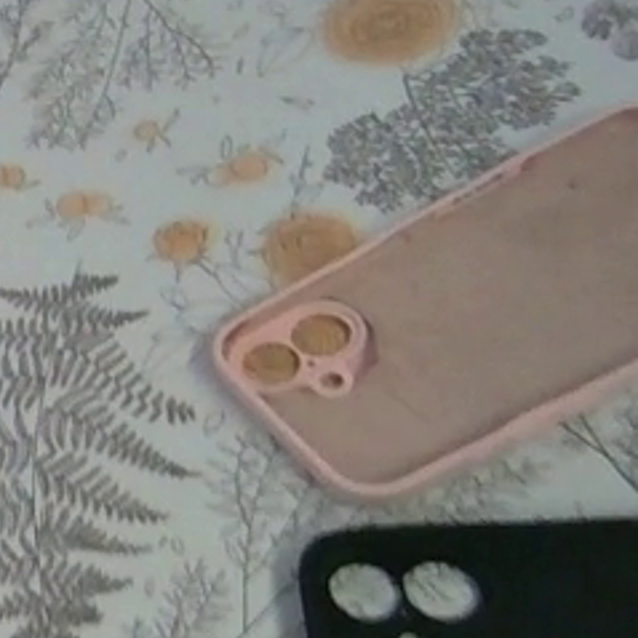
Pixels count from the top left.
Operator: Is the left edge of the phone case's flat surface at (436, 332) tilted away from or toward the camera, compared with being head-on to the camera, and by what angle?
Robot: away by 1°
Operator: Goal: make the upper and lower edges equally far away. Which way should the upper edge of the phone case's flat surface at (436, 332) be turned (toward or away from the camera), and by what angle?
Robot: turn it toward the camera by 32°
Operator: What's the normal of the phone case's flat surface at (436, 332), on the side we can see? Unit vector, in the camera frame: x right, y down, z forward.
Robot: (-0.07, -0.54, -0.84)
